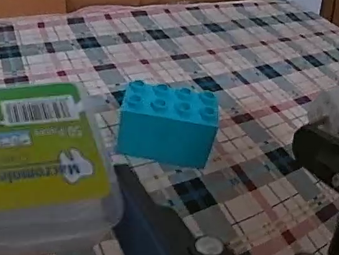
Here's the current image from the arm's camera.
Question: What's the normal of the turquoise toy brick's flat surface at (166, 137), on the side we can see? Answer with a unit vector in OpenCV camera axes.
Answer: (-0.07, 0.62, -0.78)

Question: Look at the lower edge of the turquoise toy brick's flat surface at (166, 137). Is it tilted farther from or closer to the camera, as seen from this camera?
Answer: Farther

